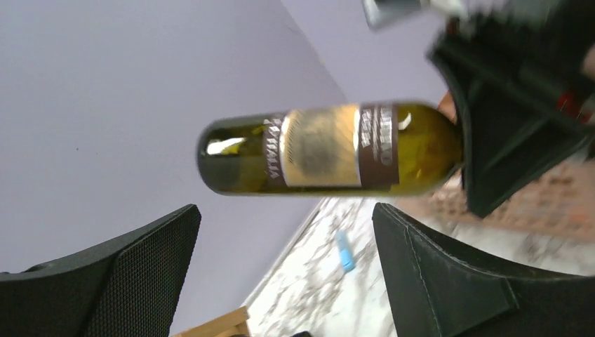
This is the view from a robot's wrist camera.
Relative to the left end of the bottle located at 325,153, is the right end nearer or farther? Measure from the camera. Nearer
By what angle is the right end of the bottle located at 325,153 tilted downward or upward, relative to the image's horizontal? Up by 3 deg
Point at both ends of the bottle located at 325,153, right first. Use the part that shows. 461,146 and 196,160
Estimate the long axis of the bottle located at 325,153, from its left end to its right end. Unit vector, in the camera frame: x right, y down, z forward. x=0.94, y=-0.04, z=-0.34
